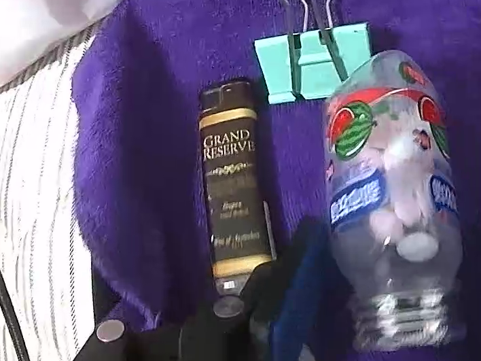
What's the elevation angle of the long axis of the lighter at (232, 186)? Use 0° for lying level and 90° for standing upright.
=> 0°.
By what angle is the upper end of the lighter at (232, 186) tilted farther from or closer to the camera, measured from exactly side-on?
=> 24° farther from the camera.
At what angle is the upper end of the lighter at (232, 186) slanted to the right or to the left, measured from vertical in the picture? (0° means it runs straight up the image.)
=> 6° to the left.
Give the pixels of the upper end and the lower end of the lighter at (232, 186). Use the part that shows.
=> (225, 79) and (248, 292)
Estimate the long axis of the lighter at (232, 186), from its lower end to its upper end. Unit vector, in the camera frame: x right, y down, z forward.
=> (-0.10, -0.91, 0.40)
